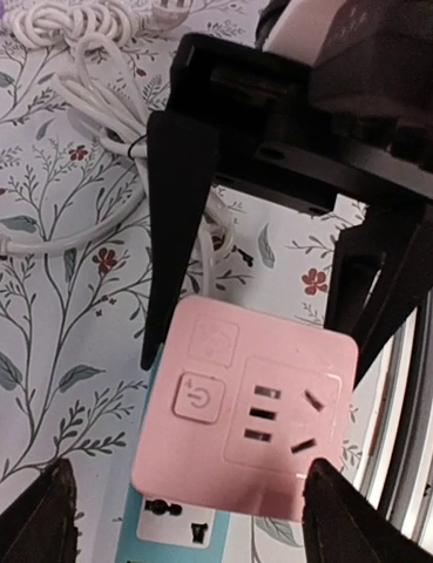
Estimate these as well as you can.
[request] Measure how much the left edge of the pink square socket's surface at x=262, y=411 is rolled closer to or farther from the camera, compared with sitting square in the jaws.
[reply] 7° closer
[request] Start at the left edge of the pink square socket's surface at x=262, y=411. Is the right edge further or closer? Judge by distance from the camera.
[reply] further
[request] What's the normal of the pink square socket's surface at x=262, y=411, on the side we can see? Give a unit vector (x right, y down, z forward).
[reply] x=0.19, y=-0.31, z=-0.93
